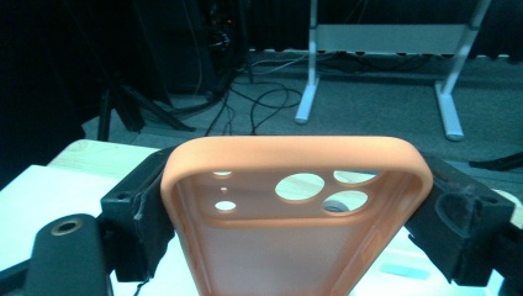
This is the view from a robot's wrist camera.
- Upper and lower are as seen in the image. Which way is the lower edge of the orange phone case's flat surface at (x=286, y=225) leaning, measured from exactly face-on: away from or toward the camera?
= Away
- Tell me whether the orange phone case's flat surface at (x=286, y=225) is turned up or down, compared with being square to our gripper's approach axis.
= Down
